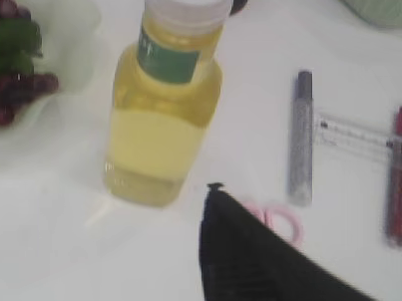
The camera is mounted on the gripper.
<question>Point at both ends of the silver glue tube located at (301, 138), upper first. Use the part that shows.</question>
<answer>(304, 71) and (299, 205)</answer>
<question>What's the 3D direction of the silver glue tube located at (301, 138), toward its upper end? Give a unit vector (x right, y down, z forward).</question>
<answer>x=0.15, y=-0.86, z=0.49</answer>
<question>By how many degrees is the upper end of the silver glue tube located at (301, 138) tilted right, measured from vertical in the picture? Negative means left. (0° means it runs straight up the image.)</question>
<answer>2</answer>
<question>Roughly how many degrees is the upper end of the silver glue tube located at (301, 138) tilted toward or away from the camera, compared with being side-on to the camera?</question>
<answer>33 degrees away</answer>
